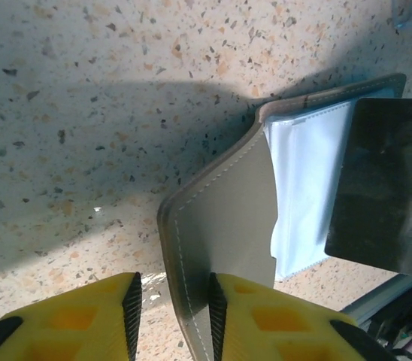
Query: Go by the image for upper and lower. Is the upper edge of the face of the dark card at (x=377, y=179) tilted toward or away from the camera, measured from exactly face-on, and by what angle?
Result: 12° toward the camera
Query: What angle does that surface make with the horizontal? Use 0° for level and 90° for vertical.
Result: 69°
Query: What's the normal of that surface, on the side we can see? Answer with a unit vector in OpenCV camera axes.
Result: (-0.55, 0.20, -0.81)
